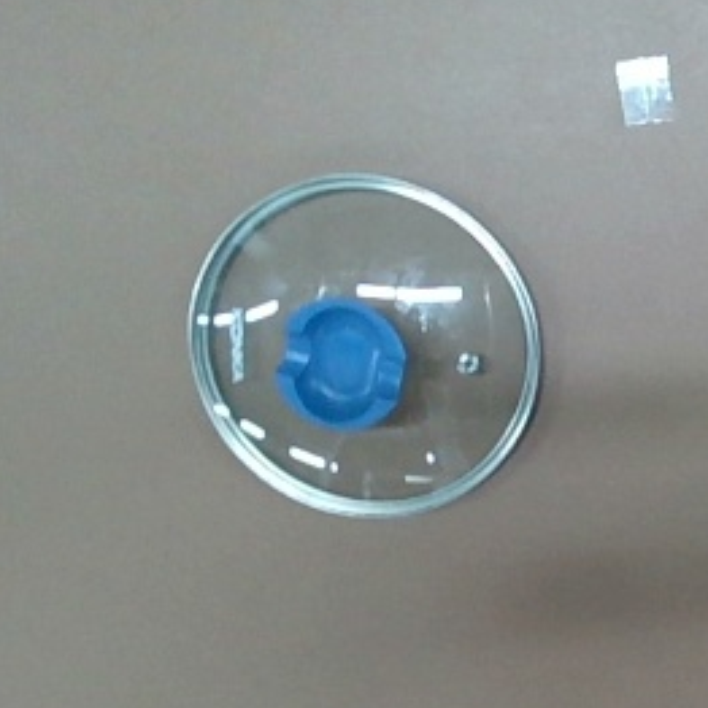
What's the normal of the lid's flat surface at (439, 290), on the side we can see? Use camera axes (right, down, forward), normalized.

x=-0.26, y=0.17, z=-0.95

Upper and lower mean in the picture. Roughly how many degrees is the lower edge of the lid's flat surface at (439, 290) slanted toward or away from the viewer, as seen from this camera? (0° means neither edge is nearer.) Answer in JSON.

{"direction": "away", "degrees": 7}

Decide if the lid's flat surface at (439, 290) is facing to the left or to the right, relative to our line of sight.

left

